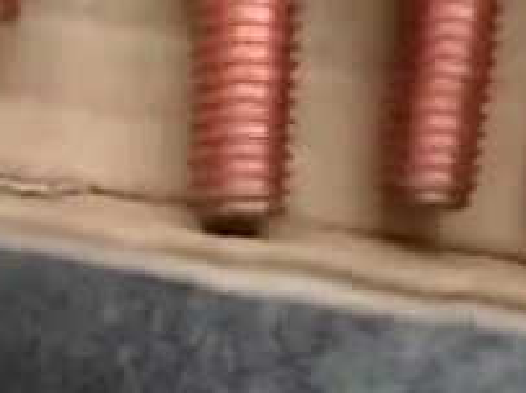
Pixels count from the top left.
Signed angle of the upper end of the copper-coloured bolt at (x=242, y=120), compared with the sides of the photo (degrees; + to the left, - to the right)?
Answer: 0
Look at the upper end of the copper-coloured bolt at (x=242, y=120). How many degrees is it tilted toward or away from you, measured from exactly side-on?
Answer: 4° away
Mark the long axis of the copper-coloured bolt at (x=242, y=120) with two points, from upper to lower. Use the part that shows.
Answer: (x=243, y=1) and (x=242, y=231)
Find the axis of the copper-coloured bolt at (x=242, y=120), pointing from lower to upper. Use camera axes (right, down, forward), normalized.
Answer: x=0.00, y=-1.00, z=0.01
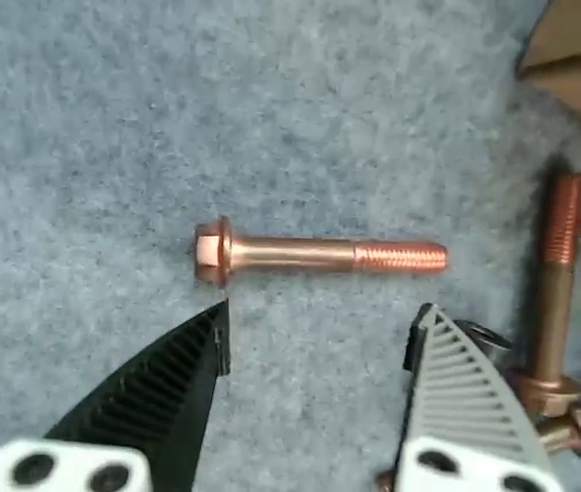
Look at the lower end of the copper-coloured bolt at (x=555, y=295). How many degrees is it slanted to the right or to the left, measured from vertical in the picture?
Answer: 7° left
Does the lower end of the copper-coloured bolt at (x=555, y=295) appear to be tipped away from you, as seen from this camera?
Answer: Yes
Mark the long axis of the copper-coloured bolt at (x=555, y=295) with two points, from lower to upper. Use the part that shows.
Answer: (x=540, y=417) and (x=568, y=174)
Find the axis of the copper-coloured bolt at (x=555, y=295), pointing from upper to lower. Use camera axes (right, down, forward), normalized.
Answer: x=-0.02, y=0.99, z=0.16
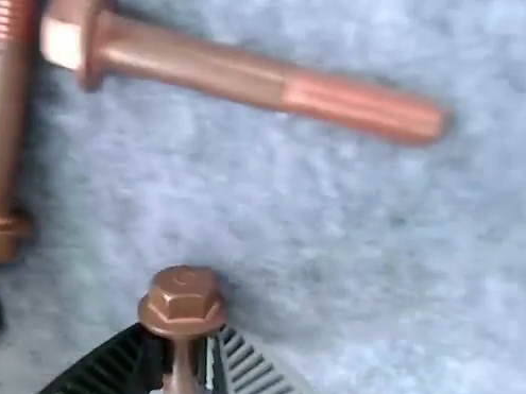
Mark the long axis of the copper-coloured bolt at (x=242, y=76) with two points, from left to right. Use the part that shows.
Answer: (x=41, y=25) and (x=444, y=126)
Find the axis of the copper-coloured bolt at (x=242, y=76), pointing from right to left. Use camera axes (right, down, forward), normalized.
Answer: x=-0.96, y=-0.25, z=-0.10
